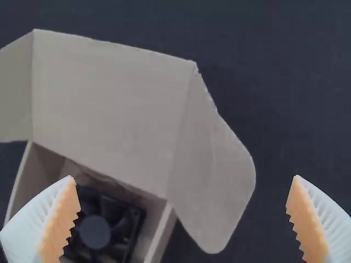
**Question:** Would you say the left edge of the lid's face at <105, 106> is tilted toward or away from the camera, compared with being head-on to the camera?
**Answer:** away

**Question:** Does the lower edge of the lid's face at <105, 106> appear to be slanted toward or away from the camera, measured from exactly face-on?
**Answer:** away

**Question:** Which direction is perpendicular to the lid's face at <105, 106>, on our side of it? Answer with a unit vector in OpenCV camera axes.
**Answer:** x=-0.30, y=0.39, z=-0.87

